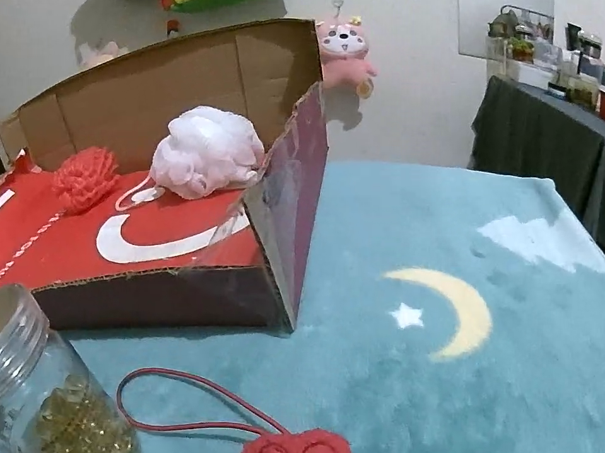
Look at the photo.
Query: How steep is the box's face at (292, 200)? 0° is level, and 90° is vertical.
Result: 88°.
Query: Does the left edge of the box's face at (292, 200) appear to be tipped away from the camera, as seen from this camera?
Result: No.
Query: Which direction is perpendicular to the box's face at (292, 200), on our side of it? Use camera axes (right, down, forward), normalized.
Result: [0.98, -0.05, -0.18]
